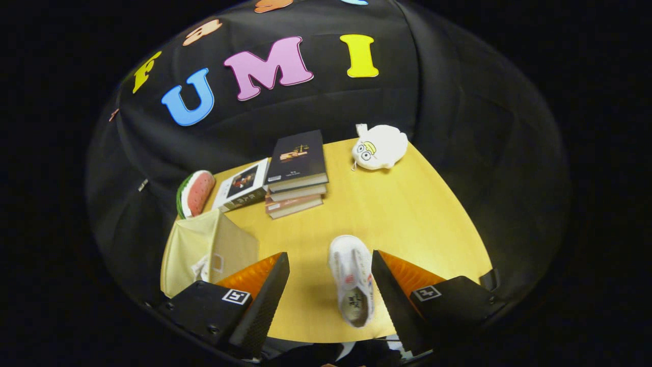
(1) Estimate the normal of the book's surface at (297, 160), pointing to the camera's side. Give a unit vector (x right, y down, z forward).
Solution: (-0.19, -0.69, -0.70)
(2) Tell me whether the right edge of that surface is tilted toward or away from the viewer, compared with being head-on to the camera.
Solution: toward
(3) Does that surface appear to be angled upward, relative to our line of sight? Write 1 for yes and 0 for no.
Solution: 1
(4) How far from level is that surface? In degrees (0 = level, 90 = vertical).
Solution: 6°
